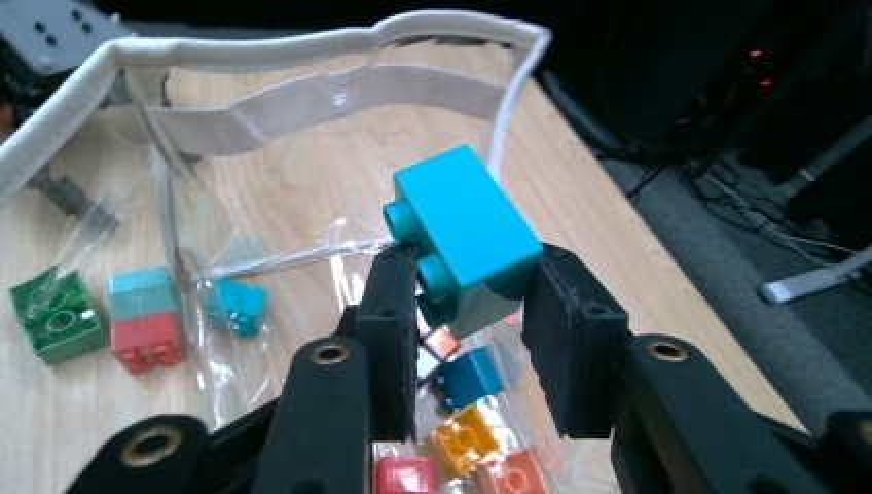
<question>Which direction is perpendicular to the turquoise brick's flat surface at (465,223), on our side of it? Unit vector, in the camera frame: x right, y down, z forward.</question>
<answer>(0.00, -0.51, -0.86)</answer>
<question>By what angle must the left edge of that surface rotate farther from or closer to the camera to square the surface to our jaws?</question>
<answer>Turn it closer to the camera by 1°</answer>
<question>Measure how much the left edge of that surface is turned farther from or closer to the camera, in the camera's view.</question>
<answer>Closer to the camera by 4°</answer>
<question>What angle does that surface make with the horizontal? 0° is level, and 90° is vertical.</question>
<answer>16°</answer>
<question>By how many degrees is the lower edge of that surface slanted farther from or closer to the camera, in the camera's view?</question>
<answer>Closer to the camera by 33°</answer>
